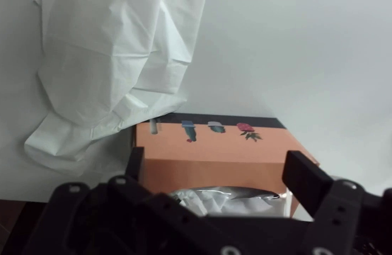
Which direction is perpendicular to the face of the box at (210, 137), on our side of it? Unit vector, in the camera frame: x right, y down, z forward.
[0.14, -0.87, -0.47]

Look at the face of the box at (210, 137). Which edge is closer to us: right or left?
Left

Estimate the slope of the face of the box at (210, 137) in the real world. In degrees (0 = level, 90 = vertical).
88°

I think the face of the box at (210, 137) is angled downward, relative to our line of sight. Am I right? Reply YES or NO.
NO

